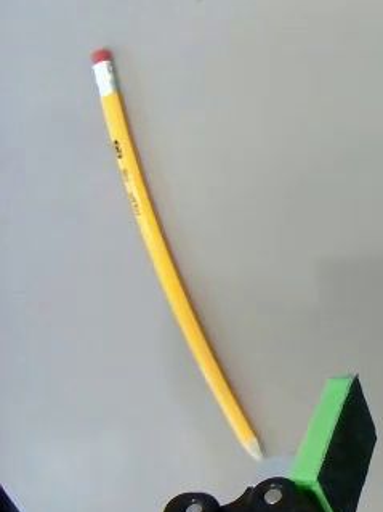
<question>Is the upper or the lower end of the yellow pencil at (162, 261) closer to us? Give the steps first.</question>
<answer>Ends: upper (97, 51); lower (258, 459)
Axis, lower to upper (right, down, forward): x=-0.37, y=-0.91, z=-0.19
Result: Upper.</answer>
